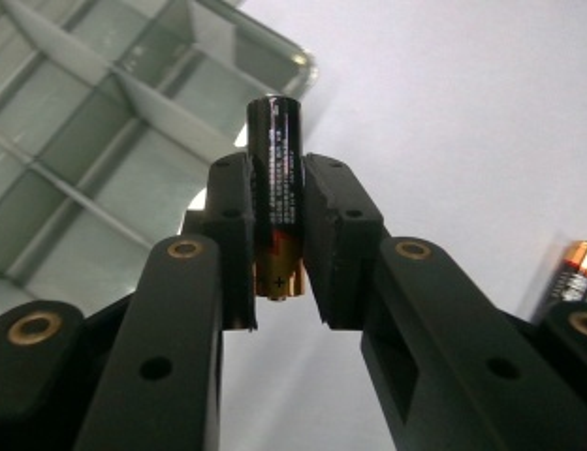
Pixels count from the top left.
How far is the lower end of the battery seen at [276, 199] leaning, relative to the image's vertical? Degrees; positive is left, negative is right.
-2
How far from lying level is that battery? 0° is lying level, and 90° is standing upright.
8°
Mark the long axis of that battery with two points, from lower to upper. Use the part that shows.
[280, 299] and [272, 96]
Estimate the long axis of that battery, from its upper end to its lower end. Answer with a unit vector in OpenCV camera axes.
(0.04, 1.00, -0.06)
